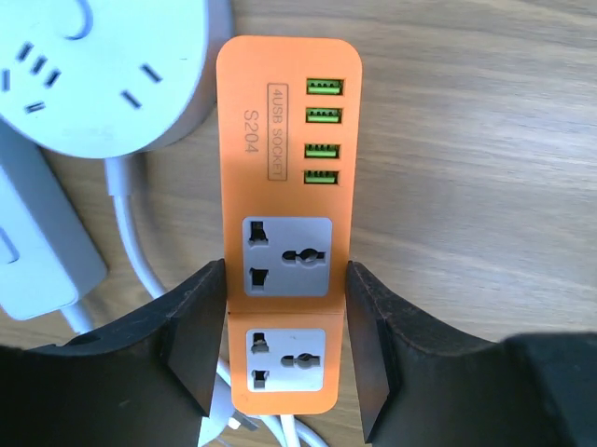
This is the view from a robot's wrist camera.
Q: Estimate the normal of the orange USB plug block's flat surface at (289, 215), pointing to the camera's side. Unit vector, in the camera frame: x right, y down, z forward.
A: (0.03, 0.30, -0.95)
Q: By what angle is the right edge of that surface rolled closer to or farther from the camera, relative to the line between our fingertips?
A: Farther from the camera by 2 deg
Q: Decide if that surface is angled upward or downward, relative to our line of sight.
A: Downward
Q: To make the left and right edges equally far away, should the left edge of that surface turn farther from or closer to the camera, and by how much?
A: 0 deg
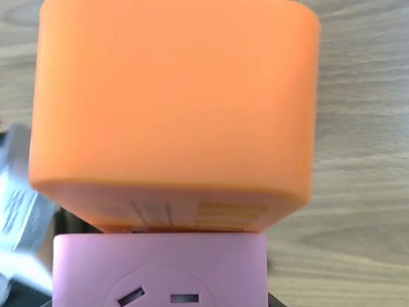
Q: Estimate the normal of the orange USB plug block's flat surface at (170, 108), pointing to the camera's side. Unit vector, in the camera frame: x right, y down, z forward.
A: (0.06, -0.27, -0.96)
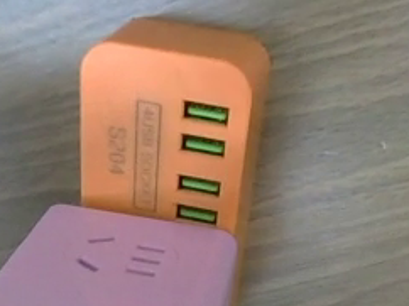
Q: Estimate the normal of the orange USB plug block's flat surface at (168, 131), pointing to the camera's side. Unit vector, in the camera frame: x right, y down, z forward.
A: (-0.20, 0.34, -0.92)
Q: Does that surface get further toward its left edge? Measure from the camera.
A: Yes
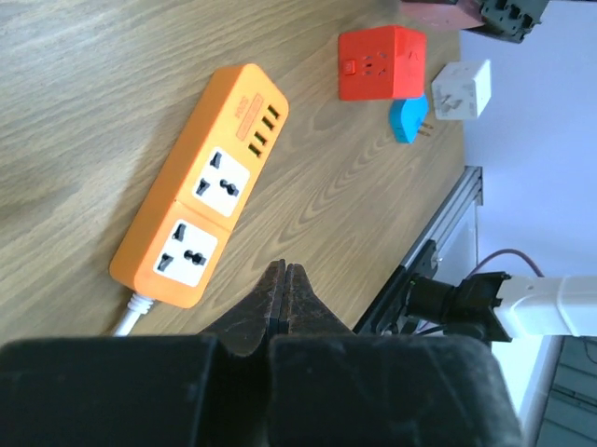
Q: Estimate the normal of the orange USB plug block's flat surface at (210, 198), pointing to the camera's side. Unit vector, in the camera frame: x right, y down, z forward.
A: (0.74, 0.18, -0.64)
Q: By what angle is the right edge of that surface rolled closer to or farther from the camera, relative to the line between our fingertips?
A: Farther from the camera by 48 deg
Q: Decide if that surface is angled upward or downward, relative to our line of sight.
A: Downward
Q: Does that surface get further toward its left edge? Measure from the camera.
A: No
